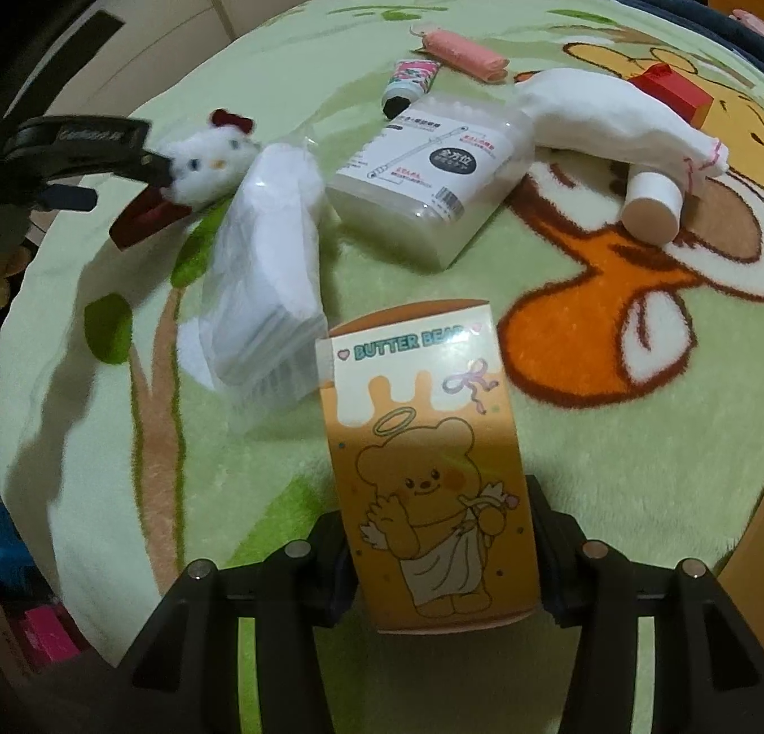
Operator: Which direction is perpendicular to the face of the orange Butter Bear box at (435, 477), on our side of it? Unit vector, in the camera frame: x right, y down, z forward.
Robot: (-0.18, -0.21, -0.96)
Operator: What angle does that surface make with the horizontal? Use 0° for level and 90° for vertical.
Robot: 7 degrees
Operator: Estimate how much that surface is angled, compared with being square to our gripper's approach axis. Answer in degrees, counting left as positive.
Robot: 1
